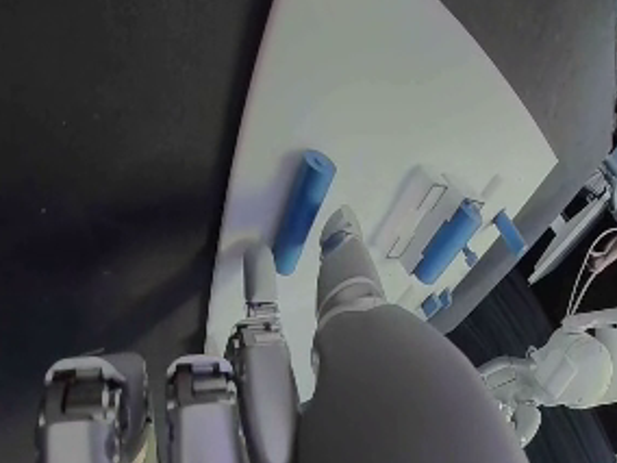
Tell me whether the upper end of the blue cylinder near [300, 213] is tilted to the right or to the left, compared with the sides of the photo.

right

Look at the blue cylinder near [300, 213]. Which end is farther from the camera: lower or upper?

lower

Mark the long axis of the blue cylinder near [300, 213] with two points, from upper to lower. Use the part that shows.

[324, 155] and [277, 272]

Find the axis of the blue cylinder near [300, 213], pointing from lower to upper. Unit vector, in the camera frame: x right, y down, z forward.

(0.39, -0.72, -0.58)

